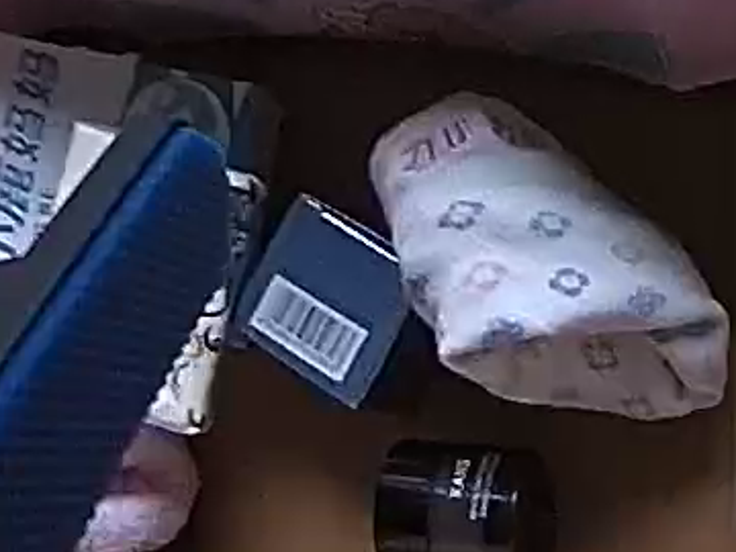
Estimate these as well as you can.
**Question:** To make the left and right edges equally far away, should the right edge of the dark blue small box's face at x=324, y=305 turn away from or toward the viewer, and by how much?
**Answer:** turn it away from the viewer by 24 degrees

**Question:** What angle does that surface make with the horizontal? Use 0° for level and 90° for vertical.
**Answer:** 4 degrees

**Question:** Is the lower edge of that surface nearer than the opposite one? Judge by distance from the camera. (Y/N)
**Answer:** Y

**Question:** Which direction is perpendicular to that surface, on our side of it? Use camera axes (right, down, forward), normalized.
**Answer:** (-0.37, -0.18, -0.91)

